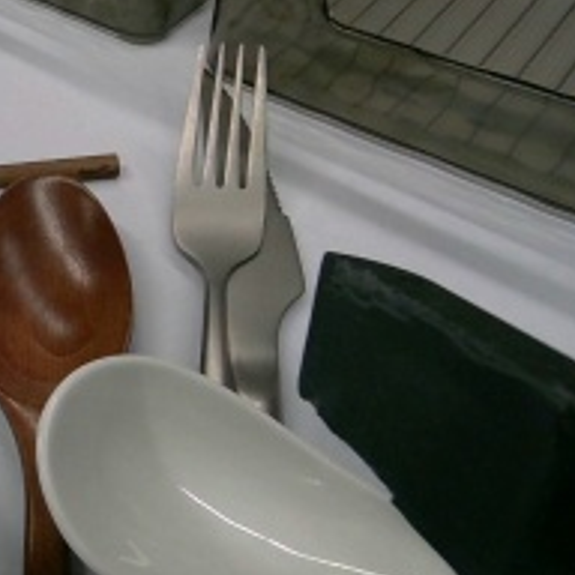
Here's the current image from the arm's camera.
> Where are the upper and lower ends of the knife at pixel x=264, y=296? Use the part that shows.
x=285, y=182 and x=243, y=409
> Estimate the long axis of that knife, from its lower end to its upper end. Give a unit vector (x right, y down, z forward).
(0.12, -0.76, 0.64)
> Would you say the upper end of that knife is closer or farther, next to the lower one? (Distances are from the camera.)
Farther.
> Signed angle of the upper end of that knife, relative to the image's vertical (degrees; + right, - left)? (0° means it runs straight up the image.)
11
